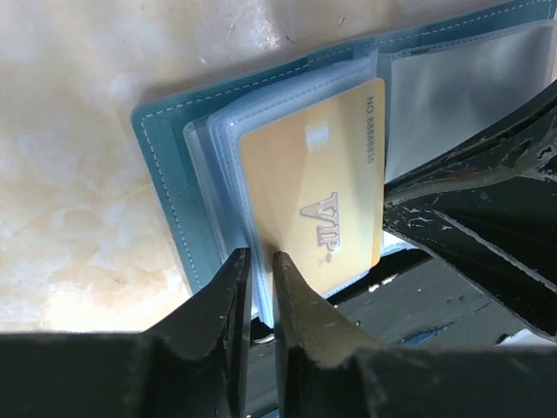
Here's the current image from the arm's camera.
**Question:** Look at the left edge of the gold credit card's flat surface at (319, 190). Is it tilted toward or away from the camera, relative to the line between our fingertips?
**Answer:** Toward the camera

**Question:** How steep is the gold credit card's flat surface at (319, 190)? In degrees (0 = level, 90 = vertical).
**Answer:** 8°

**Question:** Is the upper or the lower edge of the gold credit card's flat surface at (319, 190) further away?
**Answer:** The lower edge

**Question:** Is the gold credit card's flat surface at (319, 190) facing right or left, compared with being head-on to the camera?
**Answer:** Right

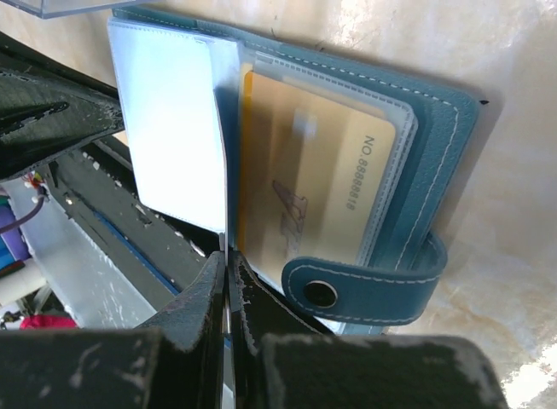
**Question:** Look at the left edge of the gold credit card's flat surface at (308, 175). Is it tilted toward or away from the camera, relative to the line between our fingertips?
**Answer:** Away from the camera

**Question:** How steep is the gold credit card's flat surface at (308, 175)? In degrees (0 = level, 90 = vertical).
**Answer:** 4°

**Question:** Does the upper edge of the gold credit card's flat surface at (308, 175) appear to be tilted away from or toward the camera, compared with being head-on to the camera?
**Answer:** Toward the camera

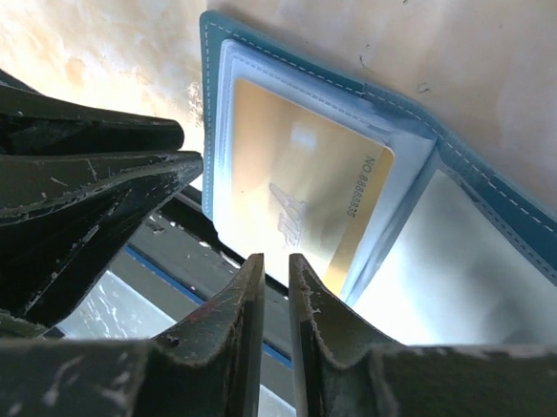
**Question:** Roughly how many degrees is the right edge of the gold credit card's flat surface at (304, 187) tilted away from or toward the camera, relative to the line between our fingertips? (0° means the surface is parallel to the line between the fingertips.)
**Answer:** Toward the camera by 33°

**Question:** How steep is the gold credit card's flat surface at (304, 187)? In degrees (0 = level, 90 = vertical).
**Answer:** 1°

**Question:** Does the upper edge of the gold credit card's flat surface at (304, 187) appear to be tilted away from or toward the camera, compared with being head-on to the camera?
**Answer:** Toward the camera

